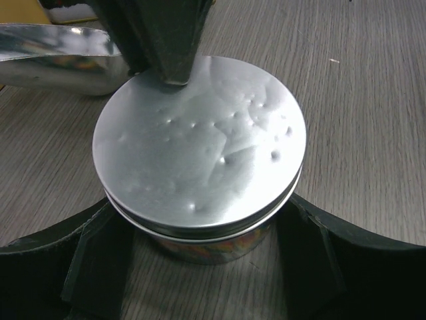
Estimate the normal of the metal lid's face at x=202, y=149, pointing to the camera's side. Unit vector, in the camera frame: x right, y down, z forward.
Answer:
(-0.06, -0.50, -0.86)
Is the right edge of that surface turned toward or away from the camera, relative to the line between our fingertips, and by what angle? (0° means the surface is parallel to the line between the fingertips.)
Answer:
Toward by 4 deg
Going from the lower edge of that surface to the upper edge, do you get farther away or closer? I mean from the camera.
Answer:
Farther away
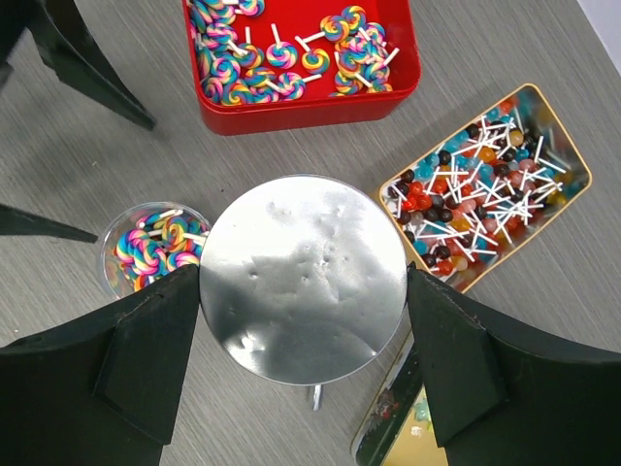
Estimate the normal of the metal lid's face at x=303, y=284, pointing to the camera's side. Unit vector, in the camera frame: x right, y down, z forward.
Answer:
(-0.01, 0.06, -1.00)
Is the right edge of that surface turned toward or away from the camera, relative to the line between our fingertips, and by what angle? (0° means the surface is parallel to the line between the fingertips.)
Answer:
0 deg
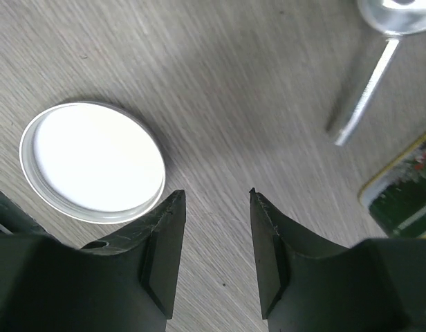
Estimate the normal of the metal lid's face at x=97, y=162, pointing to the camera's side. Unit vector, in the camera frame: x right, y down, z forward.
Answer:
(0.05, 0.52, -0.85)
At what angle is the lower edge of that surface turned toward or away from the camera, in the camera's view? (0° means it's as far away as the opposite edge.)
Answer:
Away by 32 deg
